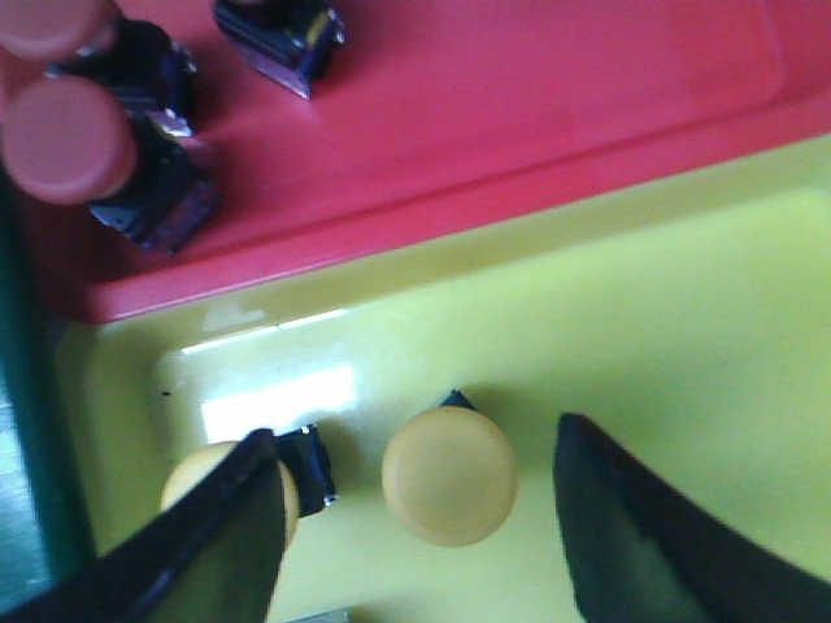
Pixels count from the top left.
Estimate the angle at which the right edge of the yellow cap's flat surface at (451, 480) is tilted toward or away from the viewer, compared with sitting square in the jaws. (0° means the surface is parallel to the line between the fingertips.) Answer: Toward by 3°
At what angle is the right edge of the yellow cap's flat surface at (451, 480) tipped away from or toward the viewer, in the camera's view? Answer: Toward by 1°
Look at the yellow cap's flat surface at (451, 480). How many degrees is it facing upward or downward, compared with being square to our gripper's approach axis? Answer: Up by 26°
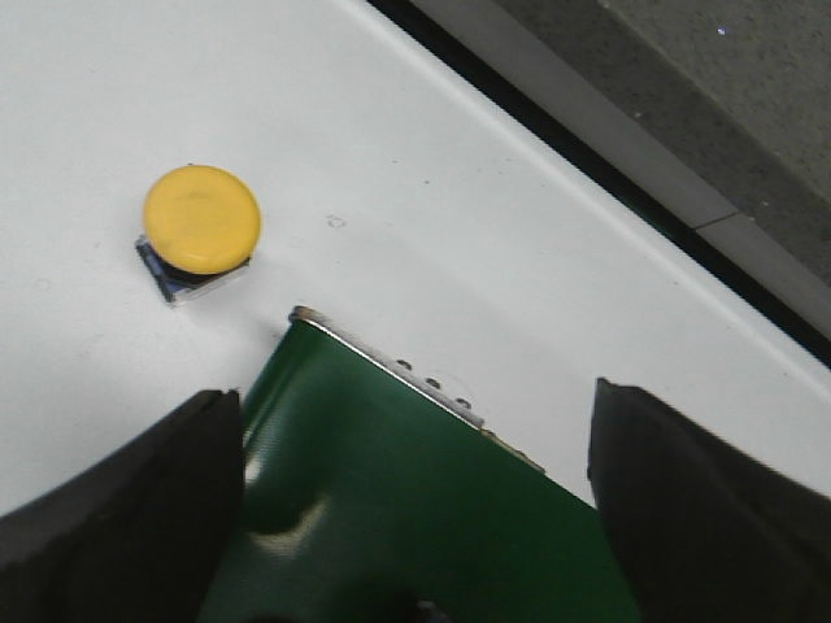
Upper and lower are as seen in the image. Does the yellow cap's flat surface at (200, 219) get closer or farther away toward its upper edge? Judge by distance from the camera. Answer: Farther away
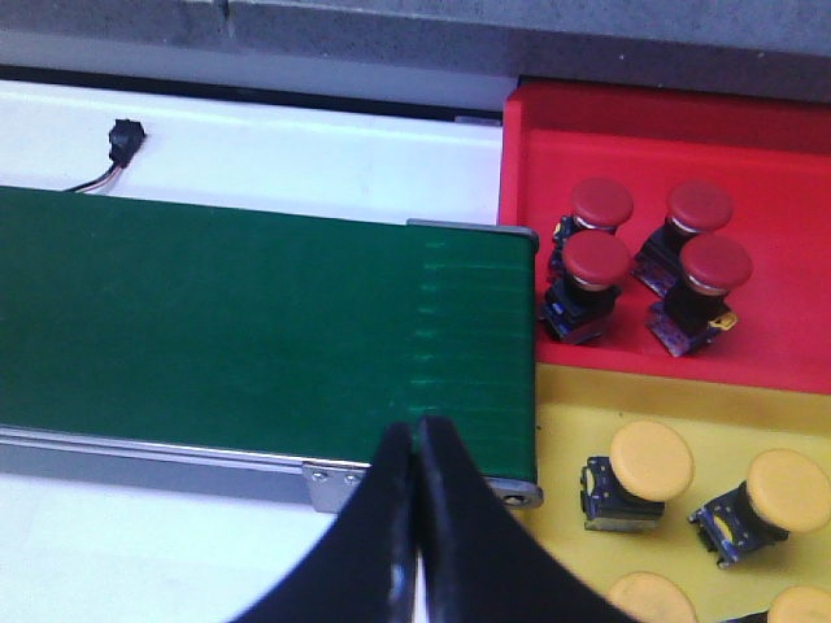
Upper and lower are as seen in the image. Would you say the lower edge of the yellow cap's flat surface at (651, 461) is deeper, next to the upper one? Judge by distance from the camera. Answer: No
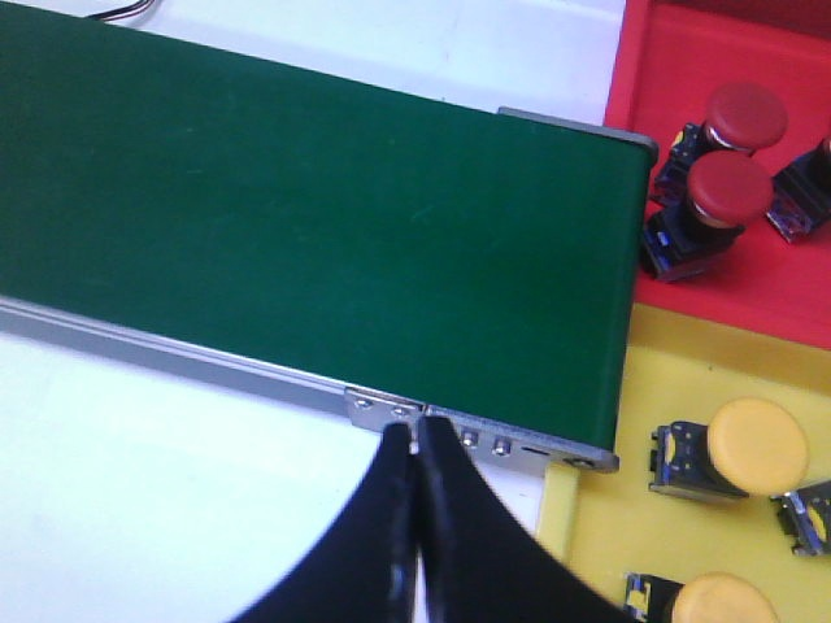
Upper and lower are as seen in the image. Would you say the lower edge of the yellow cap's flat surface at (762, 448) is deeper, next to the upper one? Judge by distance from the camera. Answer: No
